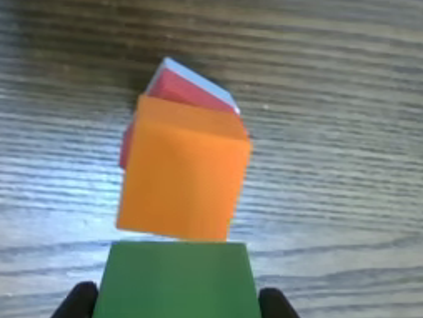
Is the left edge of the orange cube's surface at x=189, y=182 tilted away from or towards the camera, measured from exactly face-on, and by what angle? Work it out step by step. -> Normal (right, down, forward): x=0.08, y=0.28, z=-0.96
Result: towards the camera by 3 degrees
